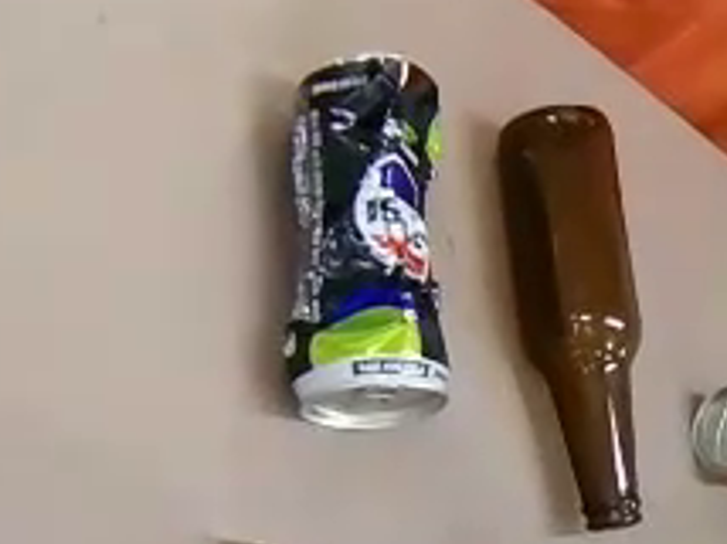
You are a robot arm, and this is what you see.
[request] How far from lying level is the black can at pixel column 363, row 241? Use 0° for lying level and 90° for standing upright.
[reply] 3°
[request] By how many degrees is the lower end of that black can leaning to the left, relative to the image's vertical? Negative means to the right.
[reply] 1
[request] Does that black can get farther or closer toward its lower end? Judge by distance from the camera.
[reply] closer
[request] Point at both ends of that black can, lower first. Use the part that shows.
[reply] column 364, row 428 and column 371, row 56
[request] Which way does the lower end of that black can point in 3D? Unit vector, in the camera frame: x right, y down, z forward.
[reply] x=0.01, y=0.94, z=-0.35
